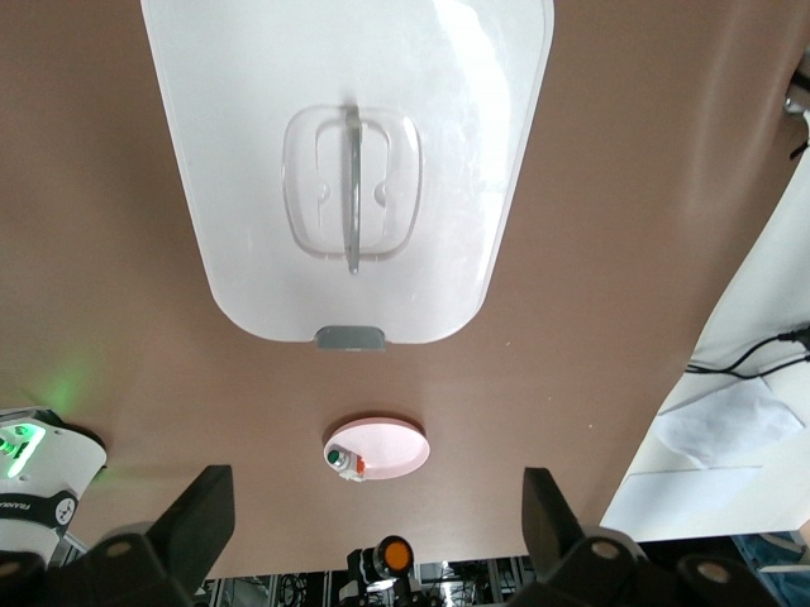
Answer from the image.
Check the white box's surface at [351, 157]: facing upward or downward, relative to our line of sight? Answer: downward
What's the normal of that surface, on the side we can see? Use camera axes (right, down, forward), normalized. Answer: [0.05, 0.69, -0.72]
